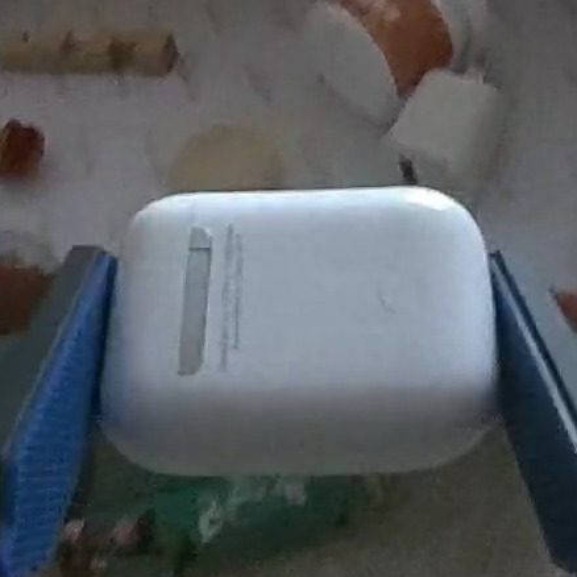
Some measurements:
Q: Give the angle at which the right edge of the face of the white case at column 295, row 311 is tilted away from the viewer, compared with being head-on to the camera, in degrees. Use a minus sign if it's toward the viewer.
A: -3
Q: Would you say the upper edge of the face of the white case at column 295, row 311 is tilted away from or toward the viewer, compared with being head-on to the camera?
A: away from the viewer
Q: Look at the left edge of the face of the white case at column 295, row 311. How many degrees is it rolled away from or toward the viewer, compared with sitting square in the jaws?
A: away from the viewer by 4°
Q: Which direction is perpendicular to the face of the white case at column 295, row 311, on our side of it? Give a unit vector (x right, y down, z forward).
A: x=-0.06, y=-0.40, z=-0.91
